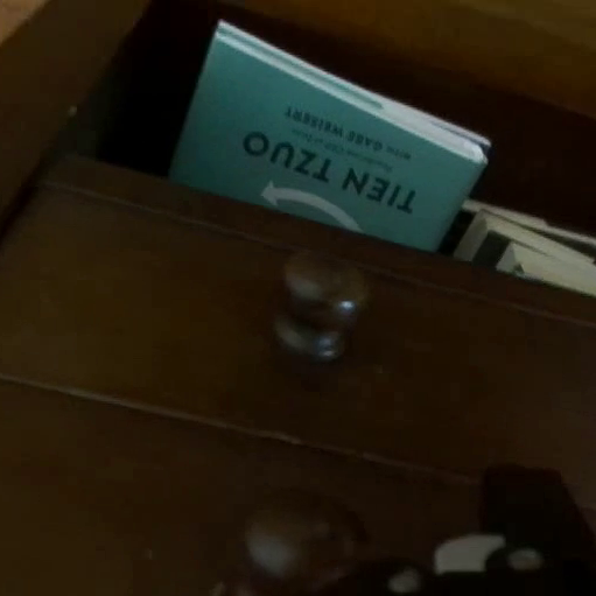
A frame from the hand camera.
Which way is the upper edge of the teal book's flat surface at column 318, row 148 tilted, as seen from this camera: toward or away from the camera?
Toward

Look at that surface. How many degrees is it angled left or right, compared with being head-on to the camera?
3° left

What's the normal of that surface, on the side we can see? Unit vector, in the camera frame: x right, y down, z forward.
x=-0.07, y=0.47, z=-0.88

